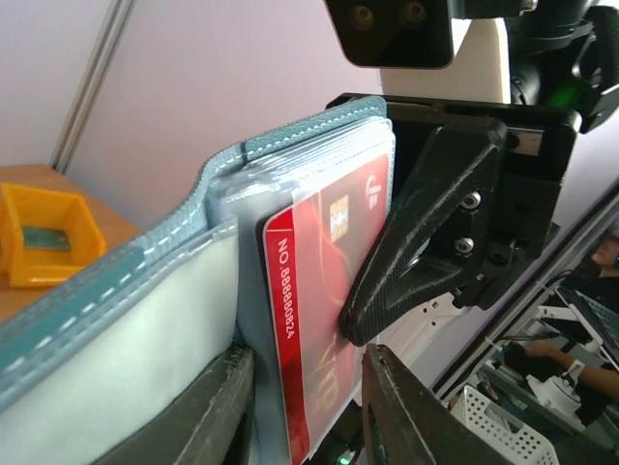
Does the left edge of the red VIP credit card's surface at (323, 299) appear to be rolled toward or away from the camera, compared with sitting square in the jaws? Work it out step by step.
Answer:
Normal (right, down, forward): [0.82, 0.24, -0.52]
Line between the fingertips: [1.00, 0.01, -0.01]
Result: Toward the camera
